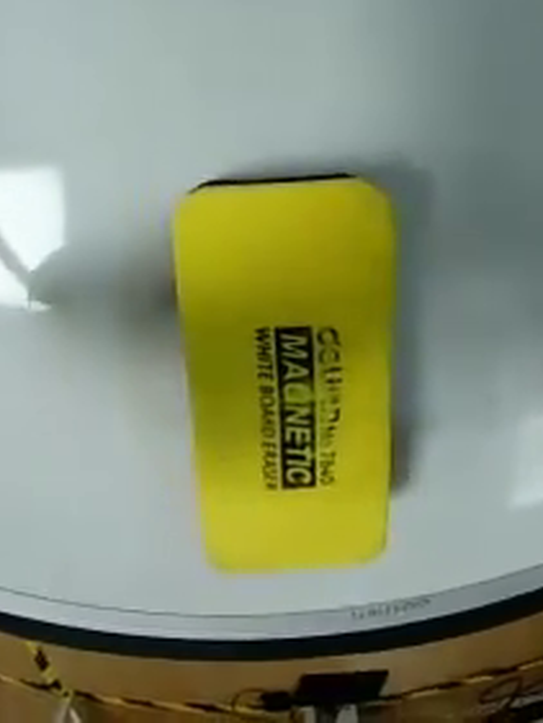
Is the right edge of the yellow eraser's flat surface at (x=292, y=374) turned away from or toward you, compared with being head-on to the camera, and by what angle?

2 deg away from me

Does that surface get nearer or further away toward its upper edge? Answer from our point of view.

nearer

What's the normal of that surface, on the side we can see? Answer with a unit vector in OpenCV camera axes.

x=0.00, y=0.36, z=-0.93

